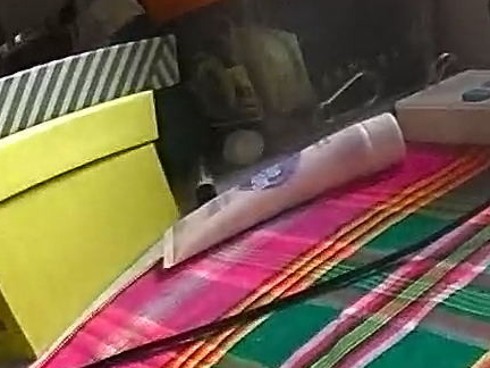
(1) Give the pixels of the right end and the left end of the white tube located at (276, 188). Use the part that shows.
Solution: (401, 130) and (157, 257)
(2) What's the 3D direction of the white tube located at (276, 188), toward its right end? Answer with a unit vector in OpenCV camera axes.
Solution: [0.90, -0.43, -0.03]
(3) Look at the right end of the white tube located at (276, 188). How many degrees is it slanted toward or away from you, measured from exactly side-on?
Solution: 0 degrees
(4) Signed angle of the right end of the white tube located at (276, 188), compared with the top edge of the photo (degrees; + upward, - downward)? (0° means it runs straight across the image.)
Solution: 27
